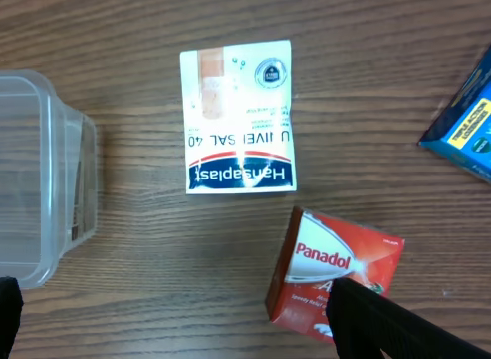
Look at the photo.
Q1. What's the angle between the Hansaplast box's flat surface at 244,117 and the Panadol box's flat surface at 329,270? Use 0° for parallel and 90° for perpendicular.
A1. 4 degrees

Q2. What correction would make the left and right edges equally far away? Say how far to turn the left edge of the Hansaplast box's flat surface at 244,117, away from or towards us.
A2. turn it towards us by 1 degree

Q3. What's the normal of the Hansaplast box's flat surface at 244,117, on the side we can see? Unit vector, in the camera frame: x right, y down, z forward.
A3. x=-0.02, y=0.01, z=-1.00

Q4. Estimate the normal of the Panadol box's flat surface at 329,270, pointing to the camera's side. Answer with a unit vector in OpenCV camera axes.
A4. x=0.05, y=0.02, z=-1.00

